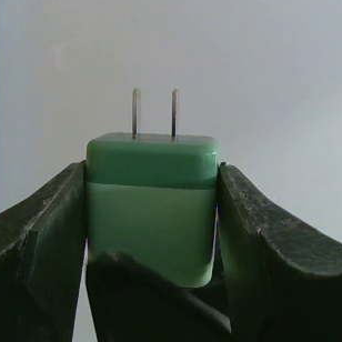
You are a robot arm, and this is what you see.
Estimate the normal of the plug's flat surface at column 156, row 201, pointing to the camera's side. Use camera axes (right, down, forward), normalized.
(-0.06, 0.24, -0.97)

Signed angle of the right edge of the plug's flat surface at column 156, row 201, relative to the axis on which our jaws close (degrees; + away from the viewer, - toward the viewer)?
-4

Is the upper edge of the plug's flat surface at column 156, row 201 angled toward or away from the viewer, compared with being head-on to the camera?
Toward

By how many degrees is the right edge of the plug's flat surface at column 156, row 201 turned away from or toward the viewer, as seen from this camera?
6 degrees toward

